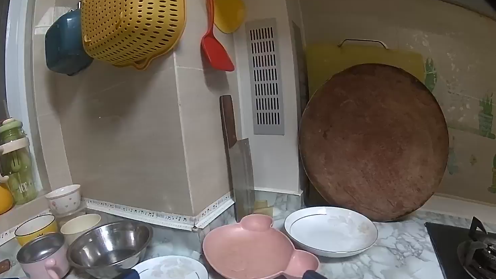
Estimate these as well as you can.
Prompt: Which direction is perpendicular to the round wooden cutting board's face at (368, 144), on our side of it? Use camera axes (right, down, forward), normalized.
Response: x=-0.34, y=0.20, z=-0.92

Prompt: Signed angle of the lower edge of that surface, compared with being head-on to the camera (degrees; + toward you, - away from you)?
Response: -11

